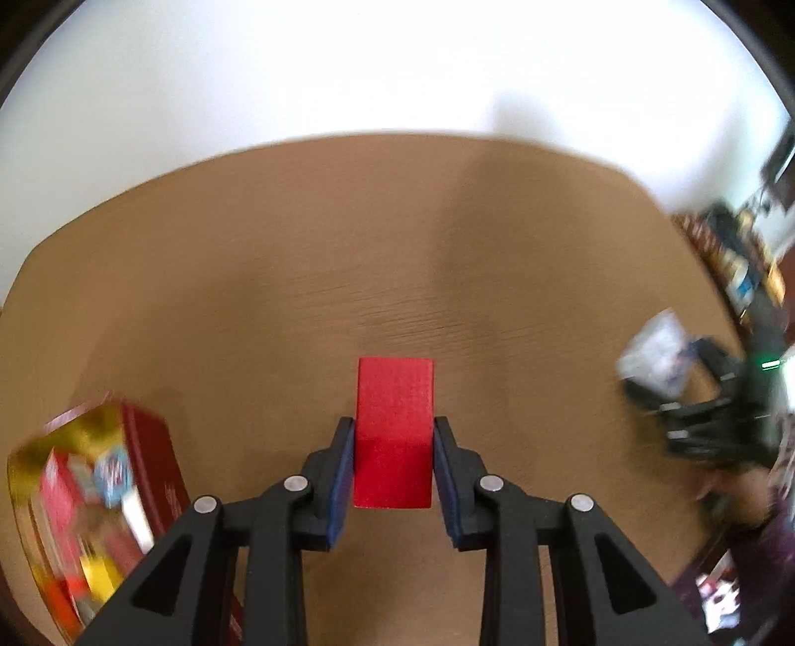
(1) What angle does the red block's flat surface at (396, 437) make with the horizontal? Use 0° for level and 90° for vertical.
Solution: 10°
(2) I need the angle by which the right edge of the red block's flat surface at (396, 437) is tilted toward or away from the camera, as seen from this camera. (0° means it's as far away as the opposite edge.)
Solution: 2° away from the camera
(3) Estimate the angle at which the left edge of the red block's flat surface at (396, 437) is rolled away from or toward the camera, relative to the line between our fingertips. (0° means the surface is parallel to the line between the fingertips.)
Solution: 1° toward the camera
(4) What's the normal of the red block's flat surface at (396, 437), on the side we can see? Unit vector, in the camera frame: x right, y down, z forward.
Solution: [0.03, -0.33, -0.94]
